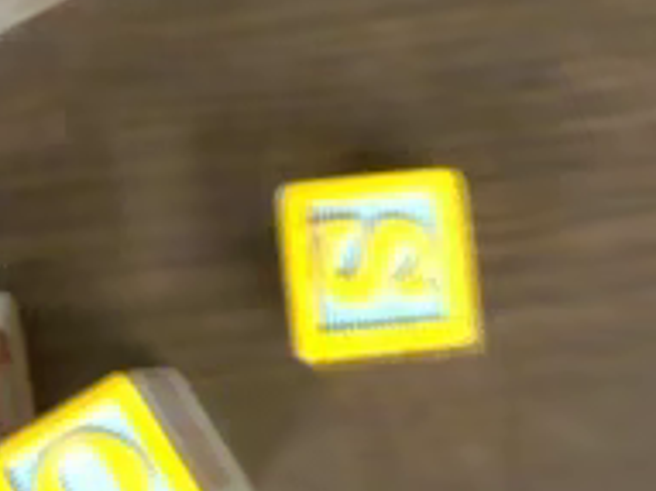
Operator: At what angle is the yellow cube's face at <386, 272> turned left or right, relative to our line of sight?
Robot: 5 deg left
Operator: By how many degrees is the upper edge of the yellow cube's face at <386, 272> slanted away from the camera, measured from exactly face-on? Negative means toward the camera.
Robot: 3
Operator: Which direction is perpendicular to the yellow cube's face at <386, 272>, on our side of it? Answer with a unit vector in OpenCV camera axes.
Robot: x=-0.14, y=-0.08, z=-0.99
